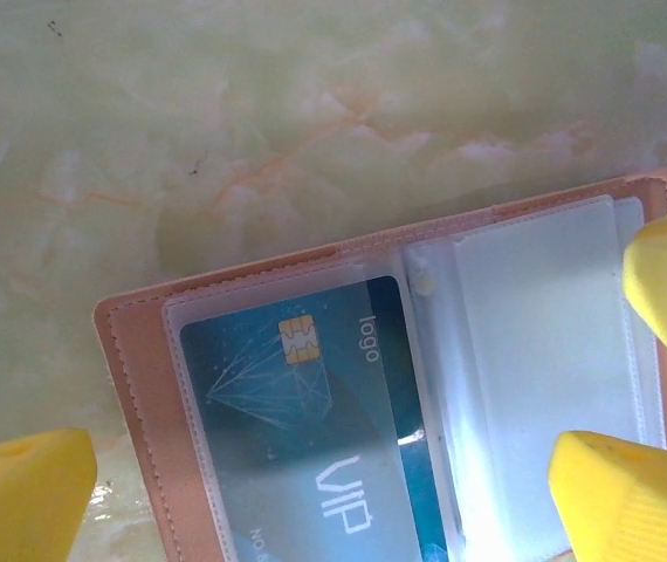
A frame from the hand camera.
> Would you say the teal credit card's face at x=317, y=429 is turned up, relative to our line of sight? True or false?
false
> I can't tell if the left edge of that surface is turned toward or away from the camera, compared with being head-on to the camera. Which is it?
toward
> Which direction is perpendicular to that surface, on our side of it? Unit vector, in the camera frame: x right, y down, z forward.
[0.23, 0.10, -0.97]
